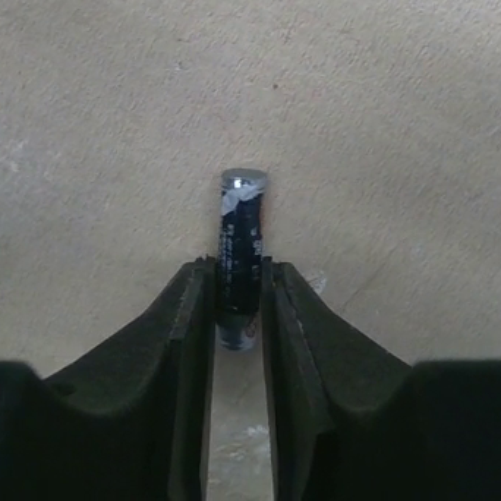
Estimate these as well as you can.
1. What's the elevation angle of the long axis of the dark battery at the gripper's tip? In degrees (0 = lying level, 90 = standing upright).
0 deg
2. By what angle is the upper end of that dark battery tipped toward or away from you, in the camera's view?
toward by 20 deg
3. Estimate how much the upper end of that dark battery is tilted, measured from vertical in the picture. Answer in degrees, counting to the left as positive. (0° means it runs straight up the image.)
-3
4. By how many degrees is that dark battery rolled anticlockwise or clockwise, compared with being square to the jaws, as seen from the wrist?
clockwise by 3 deg
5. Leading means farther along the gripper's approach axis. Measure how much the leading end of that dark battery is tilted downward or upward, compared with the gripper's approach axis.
up by 54 deg
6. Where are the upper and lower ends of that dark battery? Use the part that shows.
column 243, row 168 and column 235, row 350
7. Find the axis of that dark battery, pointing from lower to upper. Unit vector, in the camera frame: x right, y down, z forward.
[0.05, -0.94, -0.32]
